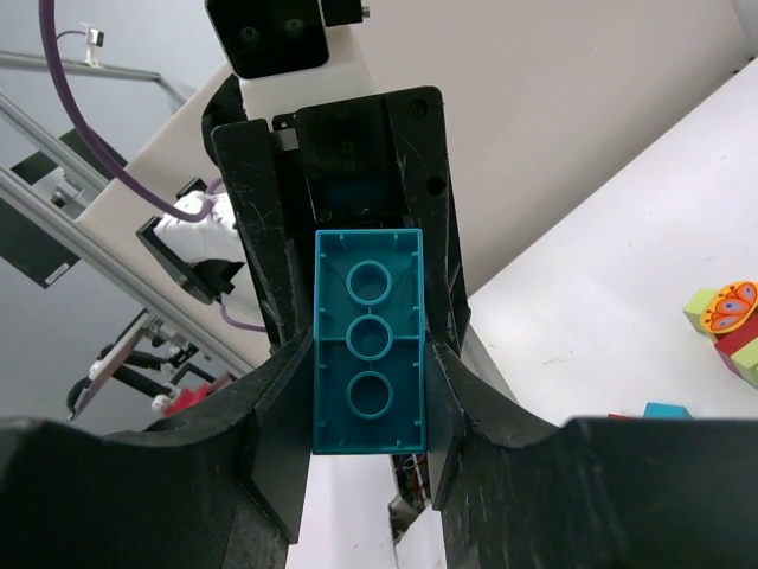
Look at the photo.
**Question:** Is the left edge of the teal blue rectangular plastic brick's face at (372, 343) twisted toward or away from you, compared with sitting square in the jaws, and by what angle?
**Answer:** 3 deg toward

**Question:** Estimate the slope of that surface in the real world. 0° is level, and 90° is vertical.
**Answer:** 61 deg

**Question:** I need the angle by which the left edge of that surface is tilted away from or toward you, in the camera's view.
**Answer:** 0 deg

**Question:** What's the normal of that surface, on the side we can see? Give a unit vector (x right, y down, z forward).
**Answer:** x=0.02, y=-0.25, z=-0.97

